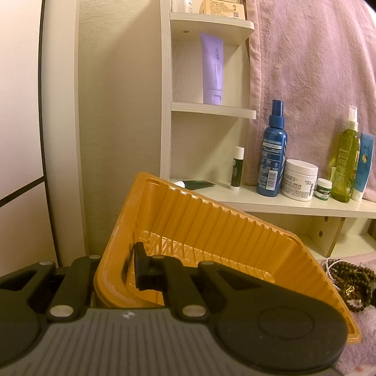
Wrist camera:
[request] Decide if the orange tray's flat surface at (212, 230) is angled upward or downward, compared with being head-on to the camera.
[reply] Down.
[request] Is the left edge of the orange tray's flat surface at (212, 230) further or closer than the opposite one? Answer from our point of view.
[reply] Closer.
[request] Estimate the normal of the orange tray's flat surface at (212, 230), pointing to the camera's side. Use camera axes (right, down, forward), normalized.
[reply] (0.16, 0.18, -0.97)
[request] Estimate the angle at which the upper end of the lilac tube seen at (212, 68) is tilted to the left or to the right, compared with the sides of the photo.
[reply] 0°.
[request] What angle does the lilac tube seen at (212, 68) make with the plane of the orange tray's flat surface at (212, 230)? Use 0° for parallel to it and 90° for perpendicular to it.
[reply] 7°.
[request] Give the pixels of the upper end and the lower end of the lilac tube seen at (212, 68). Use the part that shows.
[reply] (212, 33) and (212, 104)
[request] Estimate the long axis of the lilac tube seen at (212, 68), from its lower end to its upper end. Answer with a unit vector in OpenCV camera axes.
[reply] (0.11, -0.95, -0.29)
